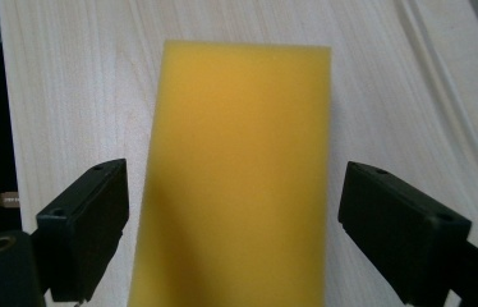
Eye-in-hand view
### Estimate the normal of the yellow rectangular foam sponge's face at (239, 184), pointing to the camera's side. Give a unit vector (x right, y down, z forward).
(0.03, -0.16, -0.99)

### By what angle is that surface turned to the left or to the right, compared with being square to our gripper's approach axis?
6 degrees to the left

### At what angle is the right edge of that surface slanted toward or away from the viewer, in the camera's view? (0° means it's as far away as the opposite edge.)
2 degrees away from the viewer

